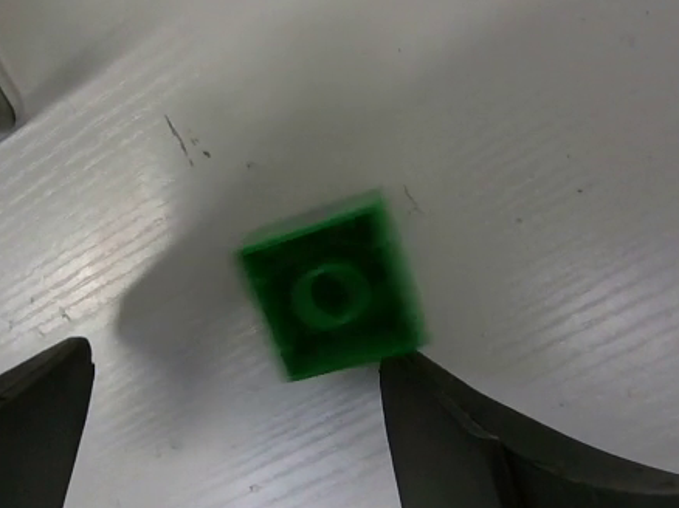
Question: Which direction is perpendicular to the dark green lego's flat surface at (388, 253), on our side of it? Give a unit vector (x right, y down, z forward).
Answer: [-0.08, 0.12, -0.99]

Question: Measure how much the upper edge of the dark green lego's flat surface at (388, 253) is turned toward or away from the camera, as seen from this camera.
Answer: toward the camera by 7°

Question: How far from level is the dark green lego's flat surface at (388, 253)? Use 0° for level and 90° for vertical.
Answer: 8°

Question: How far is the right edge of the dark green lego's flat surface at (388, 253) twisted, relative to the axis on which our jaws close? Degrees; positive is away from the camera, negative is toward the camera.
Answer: -12

